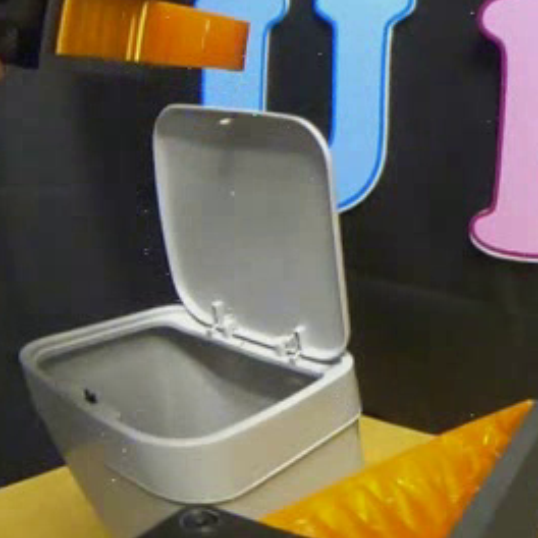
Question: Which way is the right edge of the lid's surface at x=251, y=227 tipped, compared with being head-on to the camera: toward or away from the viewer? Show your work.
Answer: Normal (right, down, forward): [-0.66, 0.34, -0.67]
Result: Toward the viewer.

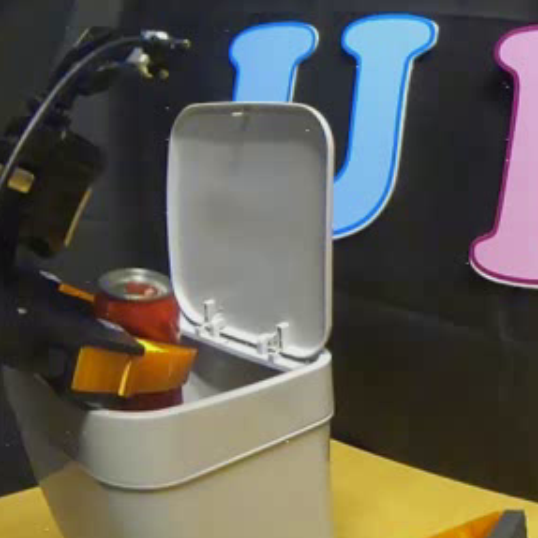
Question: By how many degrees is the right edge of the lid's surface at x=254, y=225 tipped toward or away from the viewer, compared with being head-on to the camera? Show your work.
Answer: Normal (right, down, forward): [-0.72, 0.20, -0.66]
Result: Toward the viewer by 49 degrees.

